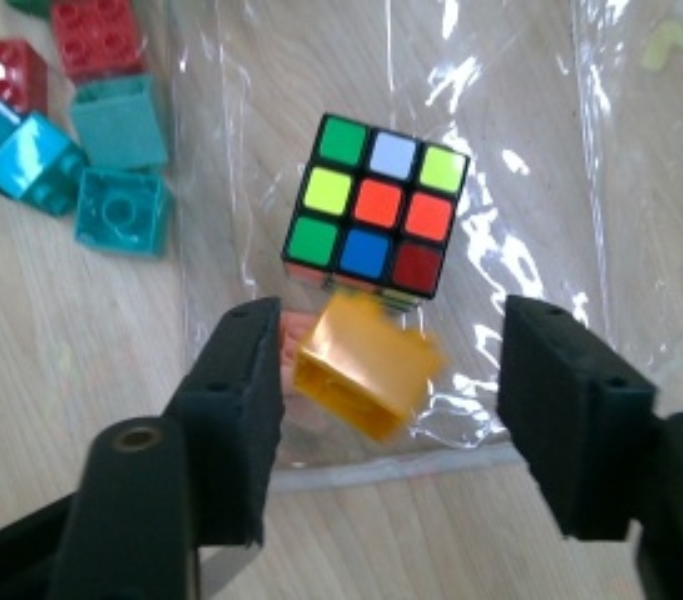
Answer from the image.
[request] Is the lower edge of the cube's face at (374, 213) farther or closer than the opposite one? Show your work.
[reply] Normal (right, down, forward): (0.10, -0.09, -0.99)
Result: closer
